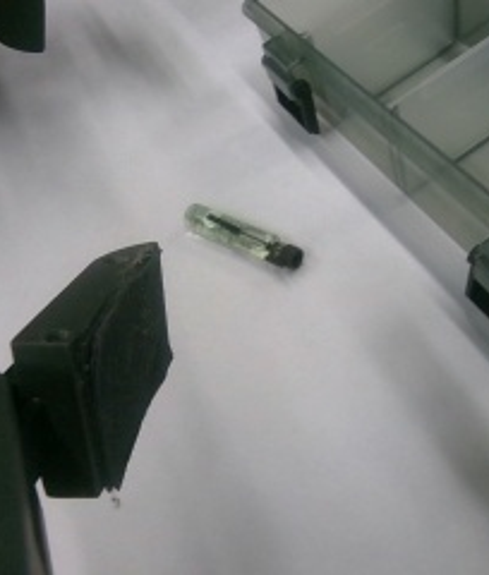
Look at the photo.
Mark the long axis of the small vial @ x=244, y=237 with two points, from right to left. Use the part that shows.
x=301, y=262 and x=185, y=212
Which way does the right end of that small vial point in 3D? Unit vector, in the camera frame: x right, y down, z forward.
(0.74, 0.36, -0.57)
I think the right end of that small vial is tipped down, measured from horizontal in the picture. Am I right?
Yes
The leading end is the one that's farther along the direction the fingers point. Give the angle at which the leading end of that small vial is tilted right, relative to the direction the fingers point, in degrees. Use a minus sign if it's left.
-54
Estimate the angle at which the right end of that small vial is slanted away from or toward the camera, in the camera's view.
Toward by 38 deg
